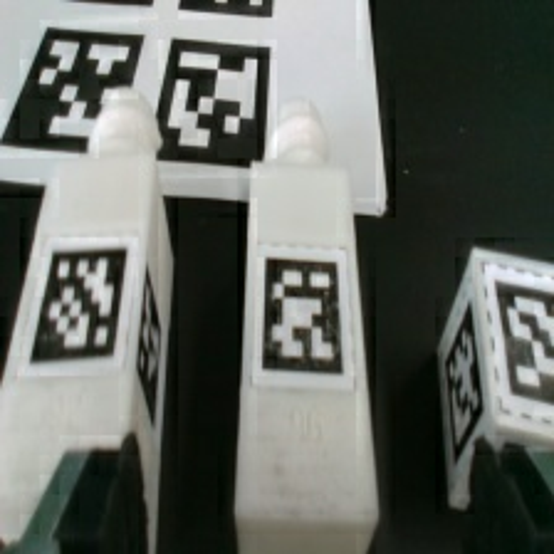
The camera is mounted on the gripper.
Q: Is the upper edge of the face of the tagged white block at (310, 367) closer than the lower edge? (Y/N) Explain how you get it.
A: Normal (right, down, forward): (0.01, -0.62, -0.79)
Result: N
